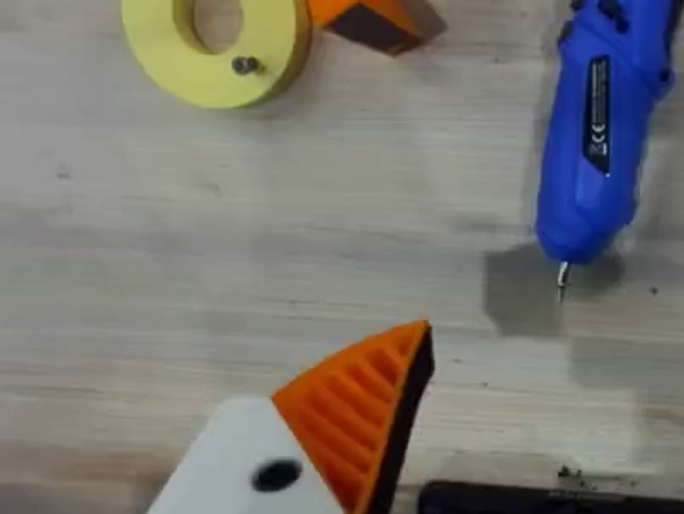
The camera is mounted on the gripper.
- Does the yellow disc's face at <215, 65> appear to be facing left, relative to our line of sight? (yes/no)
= Yes
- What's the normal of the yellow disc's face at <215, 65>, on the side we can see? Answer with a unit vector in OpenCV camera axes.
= (-0.36, 0.22, -0.91)
